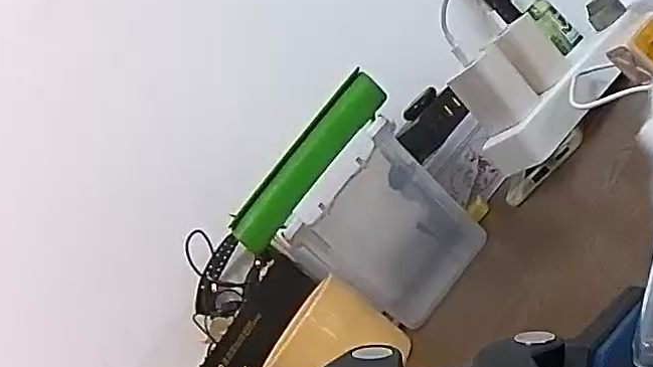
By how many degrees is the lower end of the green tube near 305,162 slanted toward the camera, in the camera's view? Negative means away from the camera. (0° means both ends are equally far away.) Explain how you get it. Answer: Ends: lower 240,245; upper 374,81
Axis, upper to lower (right, down, forward): [-0.66, 0.75, 0.01]
Result: -1
